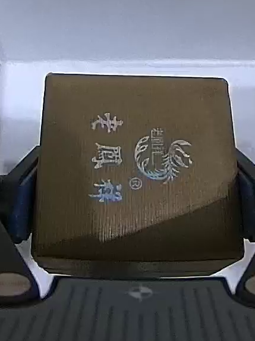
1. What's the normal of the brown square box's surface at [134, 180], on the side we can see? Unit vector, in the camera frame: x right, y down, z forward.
x=0.03, y=-0.18, z=-0.98
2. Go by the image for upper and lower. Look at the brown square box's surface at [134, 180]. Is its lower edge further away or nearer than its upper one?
Nearer
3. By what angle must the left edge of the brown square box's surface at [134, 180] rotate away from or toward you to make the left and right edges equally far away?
Turn it away from me by 3 deg
